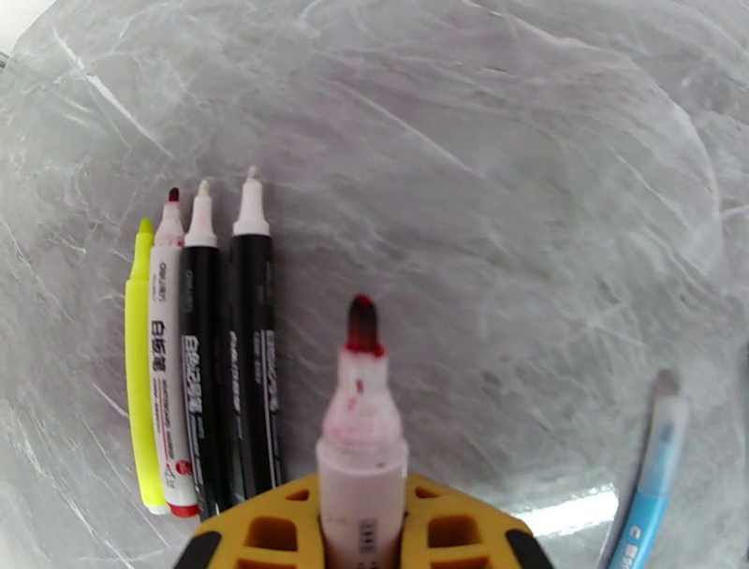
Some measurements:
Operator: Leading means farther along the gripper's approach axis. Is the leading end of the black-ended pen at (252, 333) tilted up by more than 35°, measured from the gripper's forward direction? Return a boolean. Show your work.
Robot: Ends: upper (256, 168); lower (263, 496)
Axis, lower to upper (right, down, forward): x=-0.03, y=-0.99, z=0.11
Fingers: x=-0.03, y=-0.44, z=0.90
Result: true
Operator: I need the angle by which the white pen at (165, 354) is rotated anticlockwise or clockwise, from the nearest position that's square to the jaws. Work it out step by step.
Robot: Ends: upper (170, 188); lower (186, 517)
Axis, lower to upper (right, down, forward): x=-0.04, y=-0.99, z=0.11
Fingers: x=-0.03, y=-0.44, z=0.90
Result: anticlockwise by 3°
